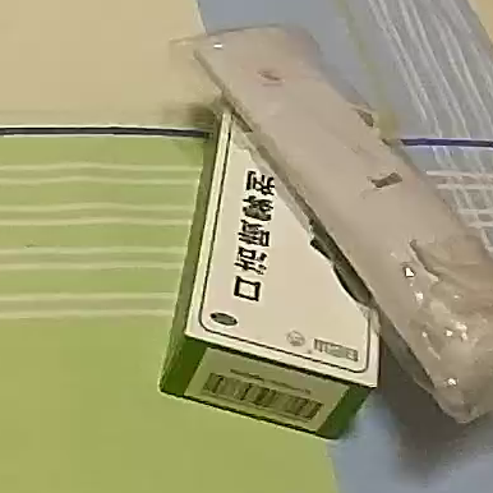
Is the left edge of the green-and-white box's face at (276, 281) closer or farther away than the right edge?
Closer
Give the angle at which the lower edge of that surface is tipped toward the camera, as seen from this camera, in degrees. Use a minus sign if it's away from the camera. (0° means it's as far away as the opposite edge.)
37
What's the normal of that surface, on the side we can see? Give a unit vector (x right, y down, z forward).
x=0.28, y=-0.60, z=-0.75
